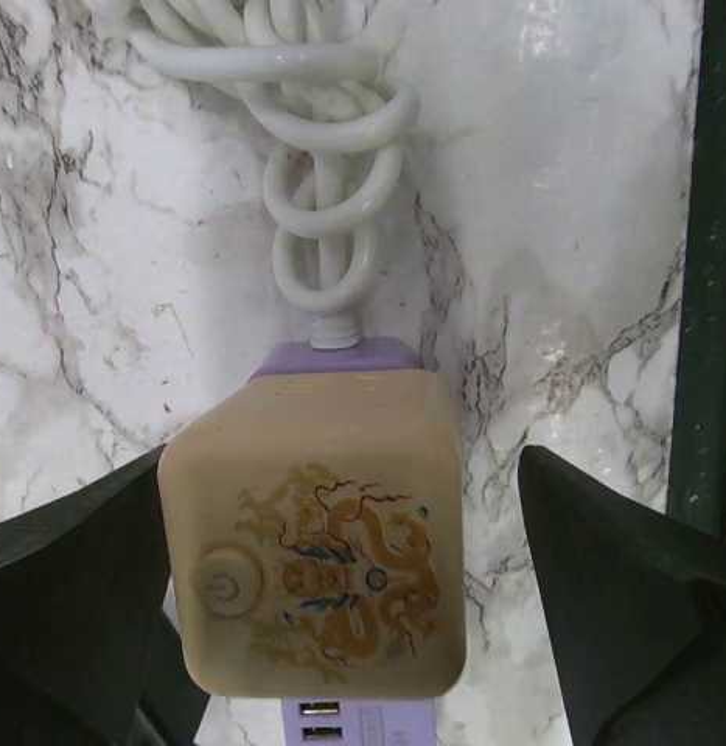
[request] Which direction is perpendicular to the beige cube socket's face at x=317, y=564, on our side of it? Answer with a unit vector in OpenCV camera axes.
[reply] [-0.09, 0.21, -0.97]
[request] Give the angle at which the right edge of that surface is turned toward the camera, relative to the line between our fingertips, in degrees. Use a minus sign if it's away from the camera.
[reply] 4
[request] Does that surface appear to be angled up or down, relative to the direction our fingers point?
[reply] Up.
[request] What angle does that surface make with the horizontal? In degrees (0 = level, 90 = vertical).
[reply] 3°.
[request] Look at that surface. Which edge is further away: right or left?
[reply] Left.
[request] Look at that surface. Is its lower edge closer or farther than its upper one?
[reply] Farther.
